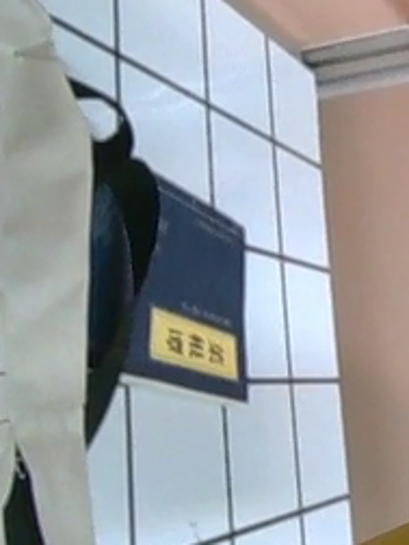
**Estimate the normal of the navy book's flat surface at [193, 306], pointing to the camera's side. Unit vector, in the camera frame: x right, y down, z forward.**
[0.86, -0.17, -0.48]

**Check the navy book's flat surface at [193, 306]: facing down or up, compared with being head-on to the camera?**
Up

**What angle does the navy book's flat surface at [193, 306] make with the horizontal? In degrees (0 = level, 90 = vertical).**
1 deg

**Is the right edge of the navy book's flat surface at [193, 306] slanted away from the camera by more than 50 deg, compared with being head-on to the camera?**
Yes

